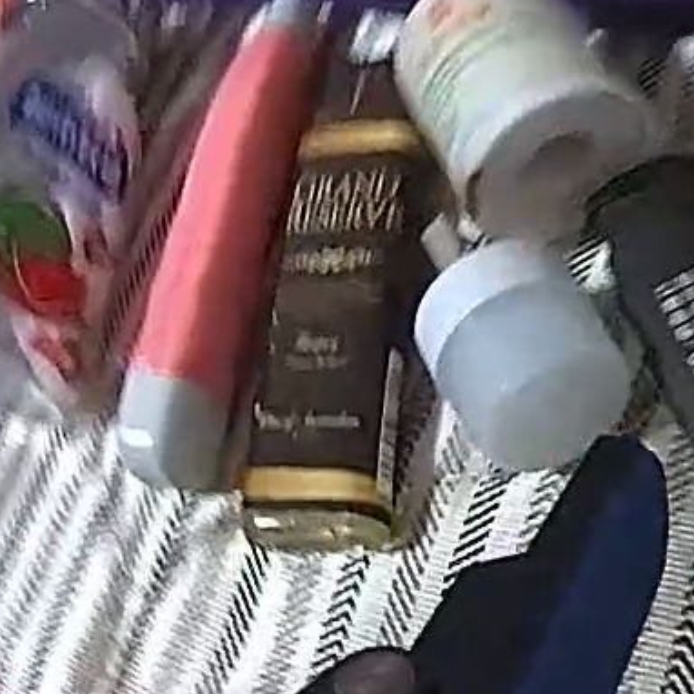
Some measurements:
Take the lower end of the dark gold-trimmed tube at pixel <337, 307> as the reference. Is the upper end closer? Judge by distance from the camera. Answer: no
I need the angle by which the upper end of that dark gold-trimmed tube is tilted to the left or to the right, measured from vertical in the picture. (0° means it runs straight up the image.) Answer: right by 8 deg
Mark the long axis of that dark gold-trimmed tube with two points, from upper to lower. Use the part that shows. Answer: <382, 60> and <312, 556>
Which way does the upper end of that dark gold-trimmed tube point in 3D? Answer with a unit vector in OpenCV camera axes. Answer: (0.13, -0.90, 0.41)
